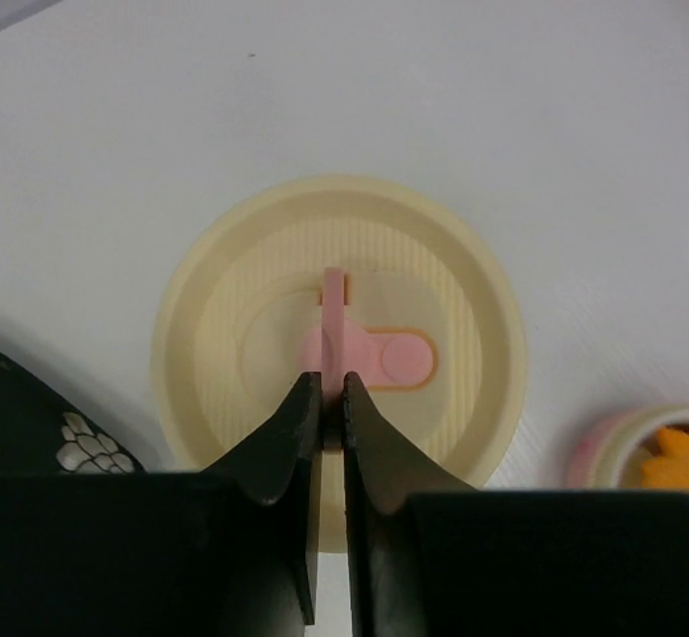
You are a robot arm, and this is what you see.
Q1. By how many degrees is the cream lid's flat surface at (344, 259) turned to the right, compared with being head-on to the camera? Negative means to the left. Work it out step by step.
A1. Normal (right, down, forward): x=-0.08, y=-0.05, z=-1.00
Result: -5

